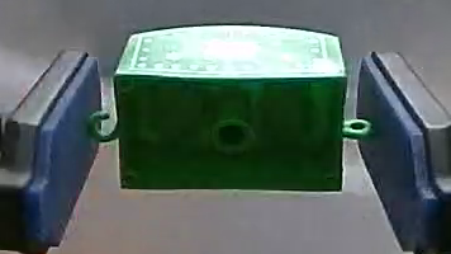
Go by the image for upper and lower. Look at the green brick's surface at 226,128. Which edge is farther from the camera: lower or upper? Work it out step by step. Normal (right, down, forward): (-0.05, 0.45, -0.89)
Result: lower
